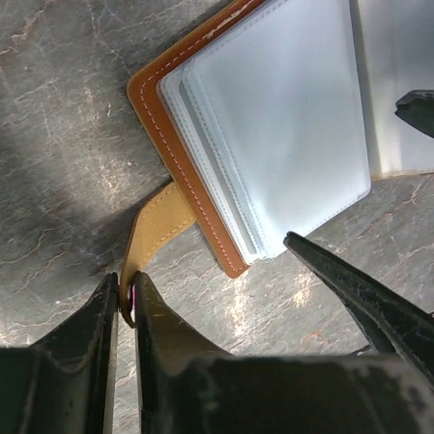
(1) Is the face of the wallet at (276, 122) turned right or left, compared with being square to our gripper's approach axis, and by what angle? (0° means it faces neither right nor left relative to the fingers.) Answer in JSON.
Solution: {"direction": "right", "degrees": 19}
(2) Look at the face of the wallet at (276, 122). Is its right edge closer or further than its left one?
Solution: further
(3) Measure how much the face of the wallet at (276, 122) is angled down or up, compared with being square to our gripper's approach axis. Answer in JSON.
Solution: {"direction": "up", "degrees": 19}
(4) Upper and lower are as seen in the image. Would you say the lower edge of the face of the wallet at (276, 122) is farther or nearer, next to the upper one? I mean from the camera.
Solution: farther
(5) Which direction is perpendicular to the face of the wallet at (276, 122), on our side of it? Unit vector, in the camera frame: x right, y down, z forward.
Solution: x=0.48, y=0.46, z=-0.75
